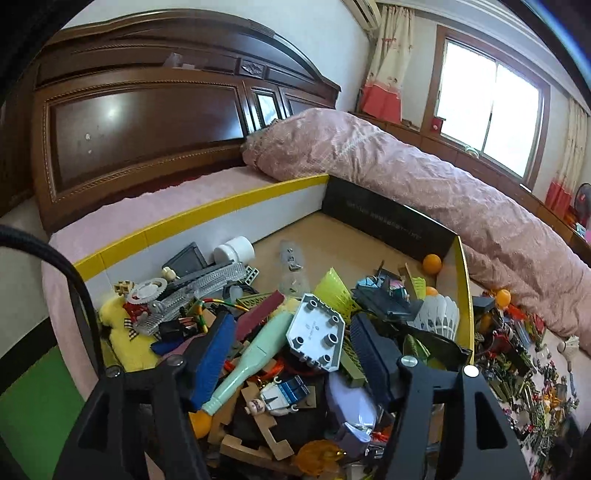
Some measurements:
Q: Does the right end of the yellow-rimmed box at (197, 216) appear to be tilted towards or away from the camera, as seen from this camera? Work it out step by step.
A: Ends: right (328, 176); left (76, 271)
Axis, left to right (right, down, forward): [0.56, -0.35, 0.75]
Result: Away
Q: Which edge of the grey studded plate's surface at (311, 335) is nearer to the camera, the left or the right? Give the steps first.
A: Normal (right, down, forward): [0.49, -0.77, -0.40]
Result: Left
